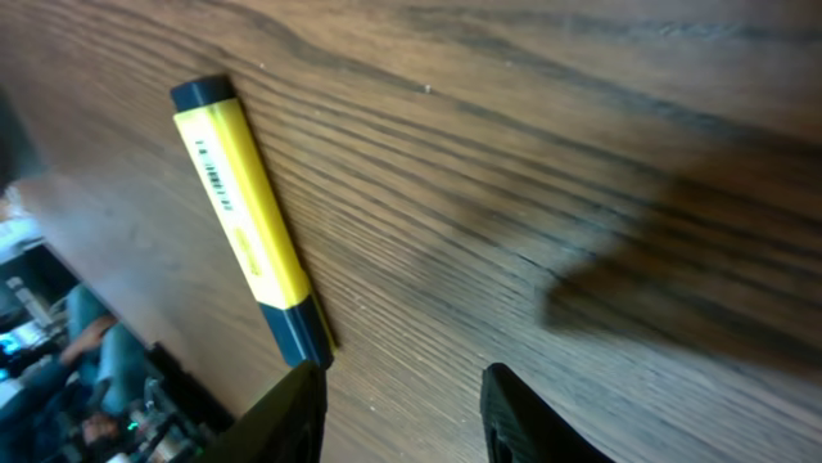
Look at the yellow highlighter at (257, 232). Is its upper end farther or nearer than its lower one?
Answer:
nearer
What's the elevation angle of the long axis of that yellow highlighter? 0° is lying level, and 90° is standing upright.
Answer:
1 degree
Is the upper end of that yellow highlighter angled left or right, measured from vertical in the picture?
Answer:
left
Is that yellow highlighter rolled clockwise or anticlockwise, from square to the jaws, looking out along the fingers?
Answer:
anticlockwise
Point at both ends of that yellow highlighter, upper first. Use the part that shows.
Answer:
(194, 80) and (316, 372)
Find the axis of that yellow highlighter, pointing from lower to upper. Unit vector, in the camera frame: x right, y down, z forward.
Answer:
[-0.23, -0.89, -0.38]
